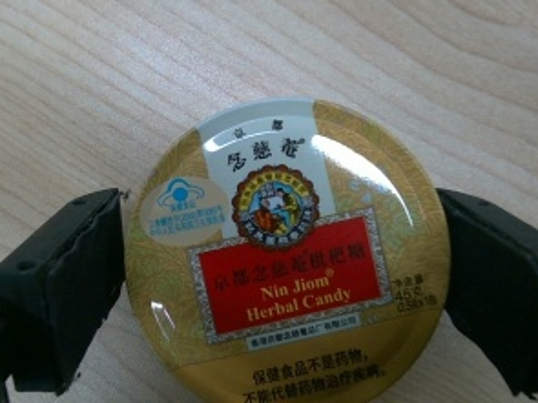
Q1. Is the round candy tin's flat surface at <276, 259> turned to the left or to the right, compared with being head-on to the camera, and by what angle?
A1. 6° right

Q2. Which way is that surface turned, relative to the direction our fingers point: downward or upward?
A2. up

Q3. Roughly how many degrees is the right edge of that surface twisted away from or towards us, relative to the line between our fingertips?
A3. 0°

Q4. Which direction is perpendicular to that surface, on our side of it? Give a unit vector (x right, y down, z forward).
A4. [0.08, 0.06, -0.99]

